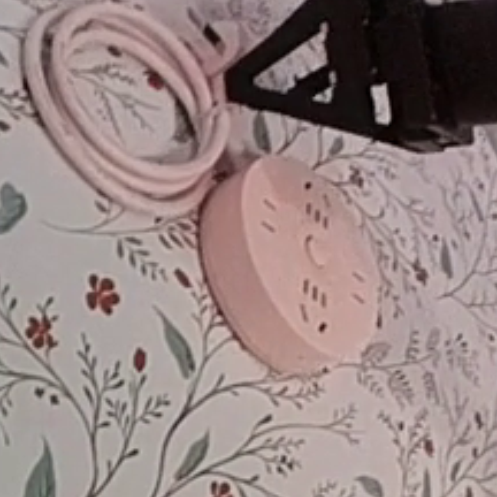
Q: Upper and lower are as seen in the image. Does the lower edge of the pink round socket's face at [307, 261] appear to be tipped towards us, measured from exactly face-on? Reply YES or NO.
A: YES
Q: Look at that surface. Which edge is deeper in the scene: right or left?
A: the right edge
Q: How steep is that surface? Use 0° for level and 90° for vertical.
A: 1°
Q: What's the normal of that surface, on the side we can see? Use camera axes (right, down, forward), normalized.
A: (0.72, -0.37, -0.59)
